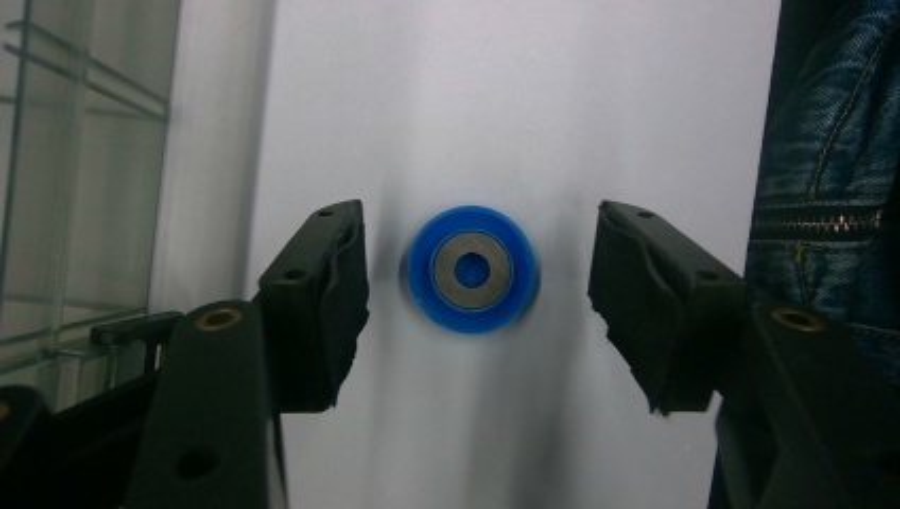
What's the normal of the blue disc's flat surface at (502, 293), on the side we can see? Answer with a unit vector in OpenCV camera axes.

x=0.03, y=0.04, z=-1.00

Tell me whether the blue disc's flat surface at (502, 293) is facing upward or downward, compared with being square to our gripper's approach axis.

up

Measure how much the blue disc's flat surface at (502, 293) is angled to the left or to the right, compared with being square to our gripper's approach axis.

right by 2°

